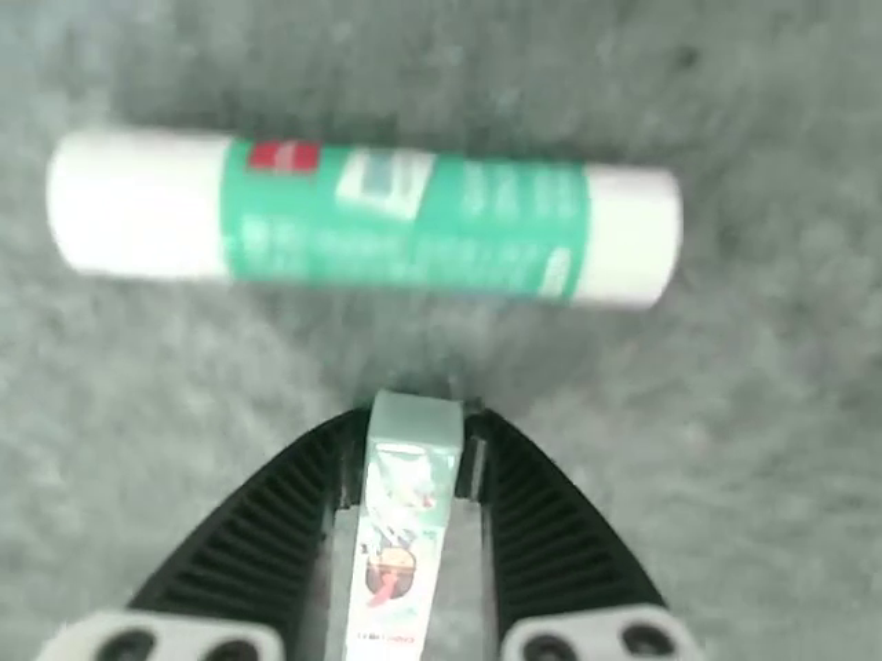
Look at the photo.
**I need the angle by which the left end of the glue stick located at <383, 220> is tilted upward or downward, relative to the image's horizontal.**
3 degrees upward

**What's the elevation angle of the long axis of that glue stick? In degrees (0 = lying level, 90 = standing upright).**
1 degree

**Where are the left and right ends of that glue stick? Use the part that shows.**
<46, 199> and <681, 238>

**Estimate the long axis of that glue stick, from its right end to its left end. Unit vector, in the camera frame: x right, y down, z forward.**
(-1.00, -0.05, -0.06)

